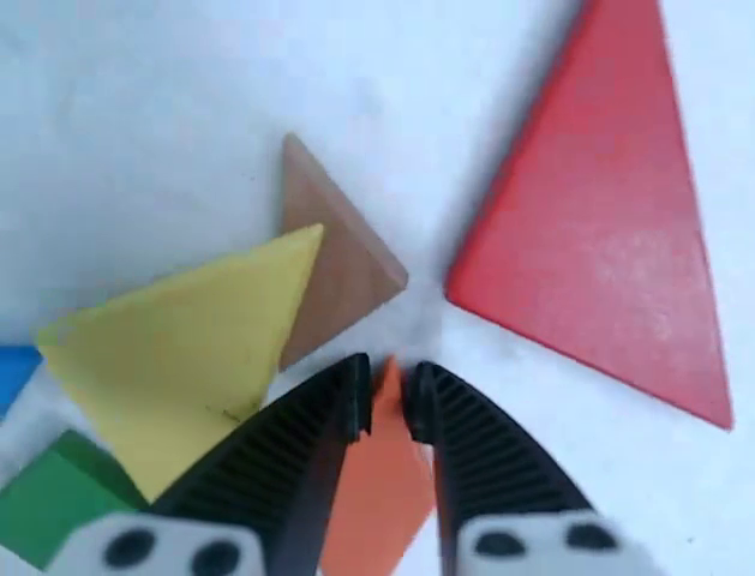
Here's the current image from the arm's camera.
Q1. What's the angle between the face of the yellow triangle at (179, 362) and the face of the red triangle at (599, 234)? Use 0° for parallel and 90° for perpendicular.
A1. 3°

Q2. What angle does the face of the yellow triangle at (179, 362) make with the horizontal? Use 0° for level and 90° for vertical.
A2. 1°

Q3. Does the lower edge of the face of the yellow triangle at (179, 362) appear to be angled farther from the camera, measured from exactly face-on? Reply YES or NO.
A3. YES

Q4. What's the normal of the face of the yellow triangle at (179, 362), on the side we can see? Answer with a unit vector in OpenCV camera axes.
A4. (-0.05, 0.42, -0.91)

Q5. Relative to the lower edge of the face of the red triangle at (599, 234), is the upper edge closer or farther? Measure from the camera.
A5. Closer

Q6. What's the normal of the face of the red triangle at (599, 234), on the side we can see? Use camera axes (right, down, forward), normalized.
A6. (-0.06, 0.37, -0.93)

